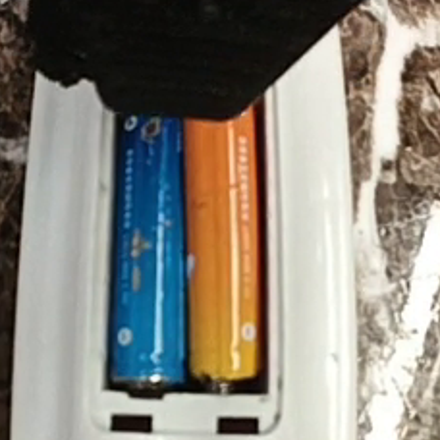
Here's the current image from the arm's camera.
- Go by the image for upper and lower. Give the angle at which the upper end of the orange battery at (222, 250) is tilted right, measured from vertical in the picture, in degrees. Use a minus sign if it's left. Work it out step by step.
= Ends: upper (216, 112); lower (227, 388)
Result: -2
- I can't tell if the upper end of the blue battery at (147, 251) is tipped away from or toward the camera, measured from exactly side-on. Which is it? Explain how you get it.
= Ends: upper (146, 116); lower (148, 387)
Axis, lower to upper (right, down, forward): [-0.03, -0.96, 0.29]
Result: Away from the camera.
